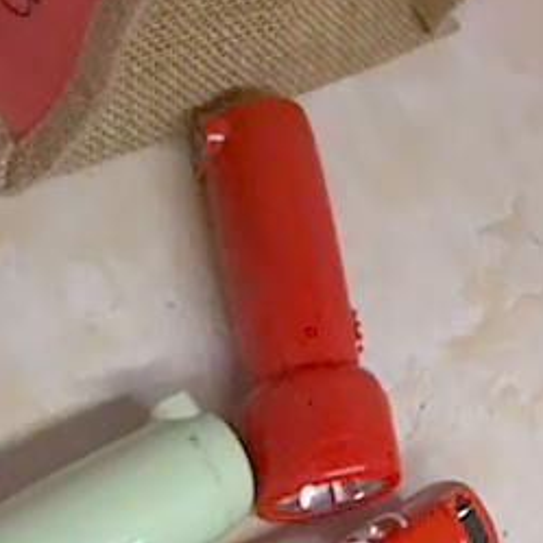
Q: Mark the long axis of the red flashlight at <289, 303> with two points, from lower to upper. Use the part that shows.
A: <336, 512> and <243, 95>
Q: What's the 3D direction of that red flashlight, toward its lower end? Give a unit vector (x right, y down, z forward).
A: x=0.21, y=0.89, z=-0.41
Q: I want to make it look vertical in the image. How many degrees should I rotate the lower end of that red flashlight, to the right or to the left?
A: turn it 12 degrees left
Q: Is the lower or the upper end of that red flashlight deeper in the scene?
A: upper
